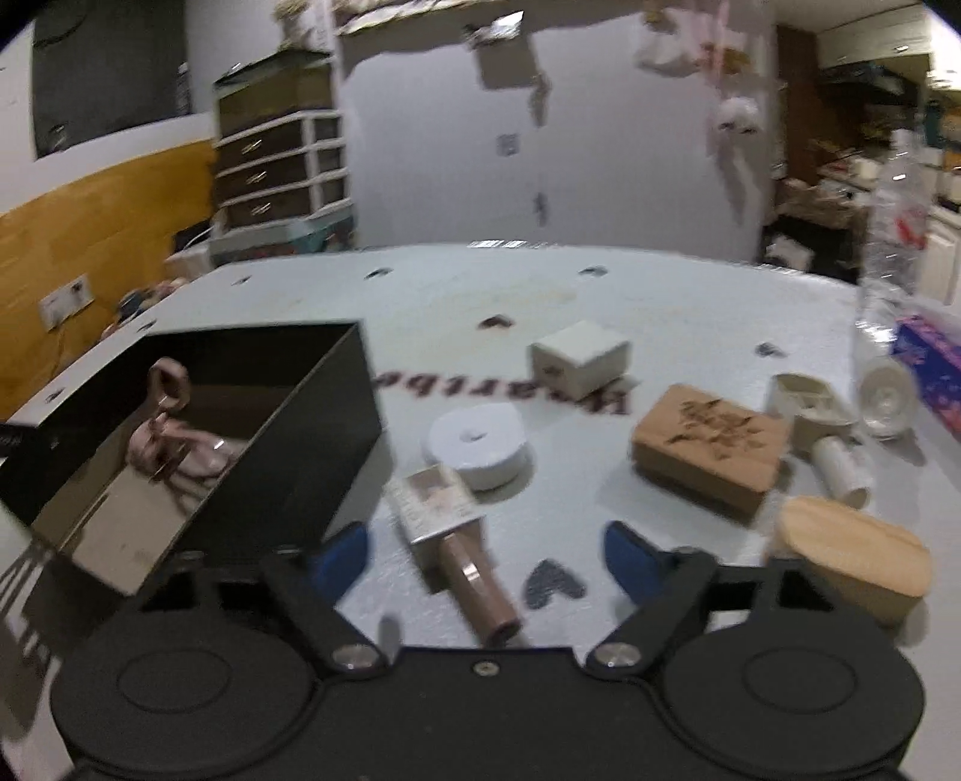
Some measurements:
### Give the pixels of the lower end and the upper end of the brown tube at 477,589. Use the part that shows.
506,642 and 449,535

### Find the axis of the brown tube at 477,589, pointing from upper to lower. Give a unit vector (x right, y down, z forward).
[0.39, 0.47, -0.79]

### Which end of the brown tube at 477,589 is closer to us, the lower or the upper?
the lower end

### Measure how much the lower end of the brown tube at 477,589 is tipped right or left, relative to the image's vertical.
28° right

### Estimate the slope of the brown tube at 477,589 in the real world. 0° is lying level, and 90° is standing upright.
1°

